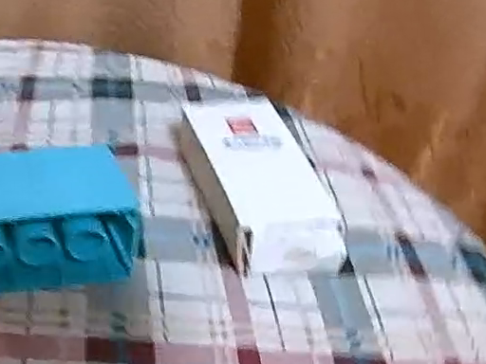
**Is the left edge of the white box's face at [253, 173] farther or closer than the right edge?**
closer

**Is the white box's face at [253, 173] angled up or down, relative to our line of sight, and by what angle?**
up by 52 degrees

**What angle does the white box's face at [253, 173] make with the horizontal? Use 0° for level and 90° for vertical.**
9 degrees

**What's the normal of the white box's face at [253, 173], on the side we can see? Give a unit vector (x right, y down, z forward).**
(0.14, -0.77, -0.62)

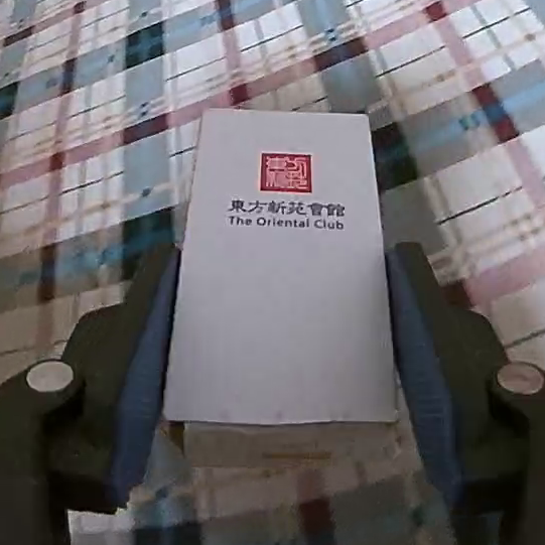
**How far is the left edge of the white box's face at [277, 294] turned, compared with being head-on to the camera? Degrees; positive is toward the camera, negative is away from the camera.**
2

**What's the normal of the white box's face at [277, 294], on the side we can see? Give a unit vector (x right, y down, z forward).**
(0.03, -0.51, -0.86)

